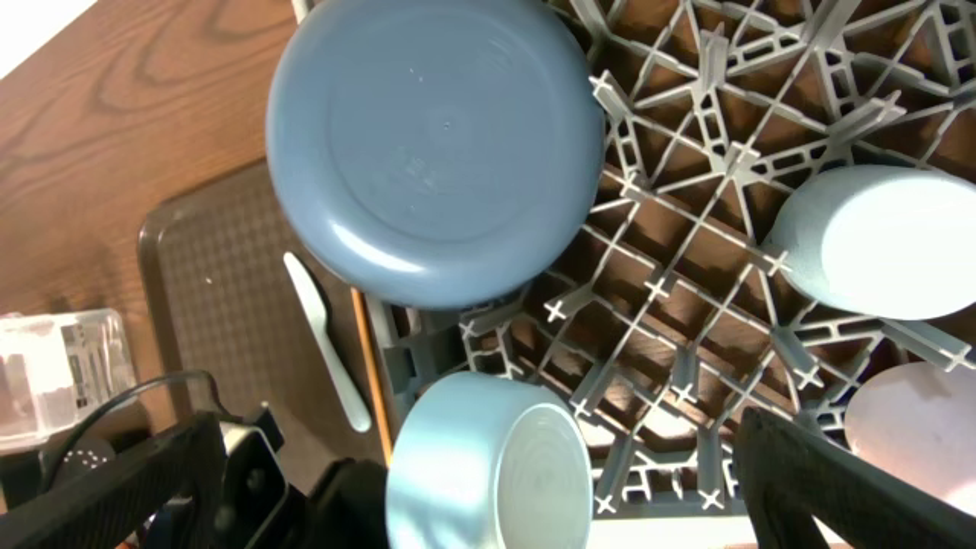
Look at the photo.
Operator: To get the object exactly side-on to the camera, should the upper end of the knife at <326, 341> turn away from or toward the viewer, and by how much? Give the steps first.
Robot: Ends: upper <289, 251>; lower <363, 432>
Axis, lower to upper (right, down, forward): (-0.40, -0.91, 0.07)
Result: turn it toward the viewer by 5 degrees
